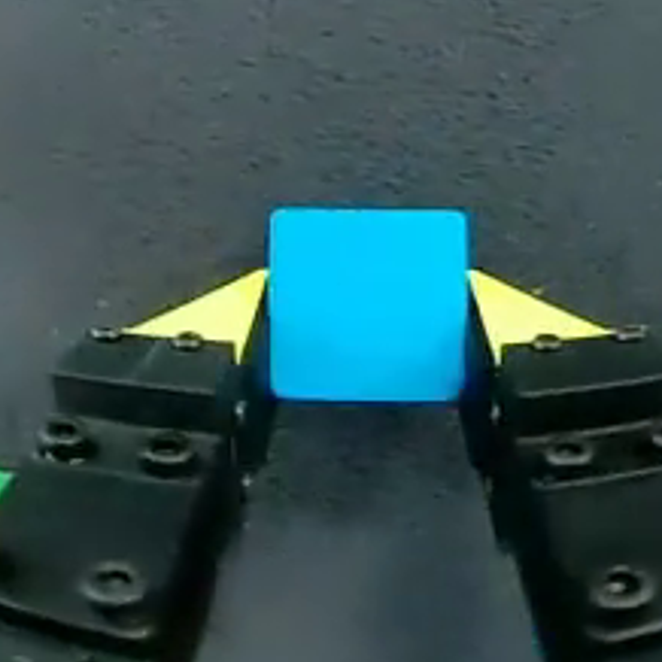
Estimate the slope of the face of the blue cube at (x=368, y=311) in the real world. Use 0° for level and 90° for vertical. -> 1°
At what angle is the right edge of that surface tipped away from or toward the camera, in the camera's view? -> 0°
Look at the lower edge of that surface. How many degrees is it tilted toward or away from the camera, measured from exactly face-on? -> 5° away
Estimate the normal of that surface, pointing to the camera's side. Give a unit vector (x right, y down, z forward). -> [-0.06, 0.11, -0.99]
